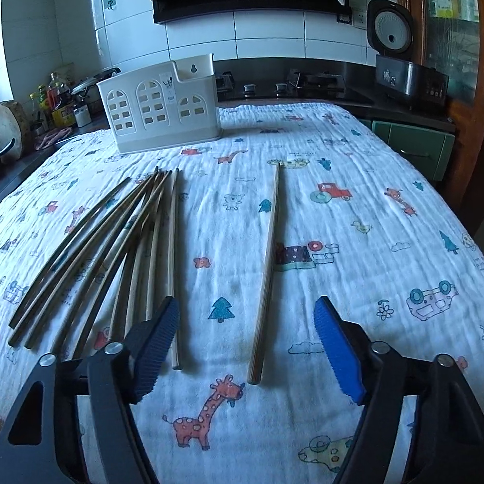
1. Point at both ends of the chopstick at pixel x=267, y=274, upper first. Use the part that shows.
x=278, y=163 and x=252, y=384
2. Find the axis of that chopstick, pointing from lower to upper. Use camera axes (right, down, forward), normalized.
x=0.16, y=-0.71, z=0.69
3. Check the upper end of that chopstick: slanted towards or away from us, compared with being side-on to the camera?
away from us
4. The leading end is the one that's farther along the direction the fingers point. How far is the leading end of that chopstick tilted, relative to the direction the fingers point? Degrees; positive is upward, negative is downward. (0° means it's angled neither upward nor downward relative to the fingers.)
30
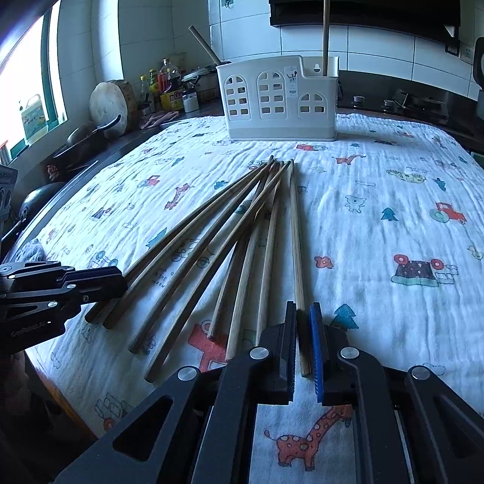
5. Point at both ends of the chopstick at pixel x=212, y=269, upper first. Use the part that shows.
x=289, y=162 and x=148, y=382
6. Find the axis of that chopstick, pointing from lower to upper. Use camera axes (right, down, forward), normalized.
x=0.46, y=-0.69, z=0.56
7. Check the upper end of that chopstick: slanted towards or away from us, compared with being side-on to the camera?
away from us
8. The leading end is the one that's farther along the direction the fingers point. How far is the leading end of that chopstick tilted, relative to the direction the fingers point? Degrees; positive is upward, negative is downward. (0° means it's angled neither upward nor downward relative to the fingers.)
34
